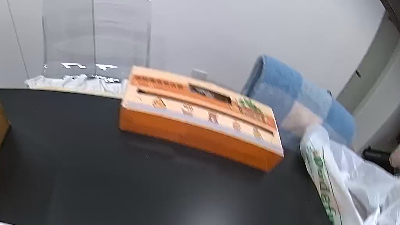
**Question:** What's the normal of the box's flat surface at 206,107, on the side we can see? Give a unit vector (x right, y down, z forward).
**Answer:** [0.32, -0.70, -0.64]

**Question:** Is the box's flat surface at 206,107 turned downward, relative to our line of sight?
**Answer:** no

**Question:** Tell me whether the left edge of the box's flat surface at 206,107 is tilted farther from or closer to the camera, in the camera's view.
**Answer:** closer to the camera

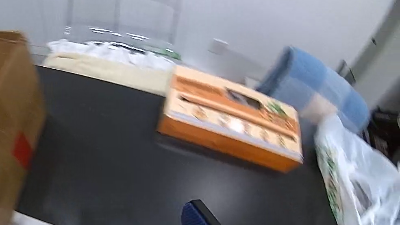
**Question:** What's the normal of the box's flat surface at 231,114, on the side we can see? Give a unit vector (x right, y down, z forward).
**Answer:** [0.36, -0.53, -0.77]

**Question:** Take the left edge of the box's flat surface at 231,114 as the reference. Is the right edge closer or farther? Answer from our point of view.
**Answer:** farther

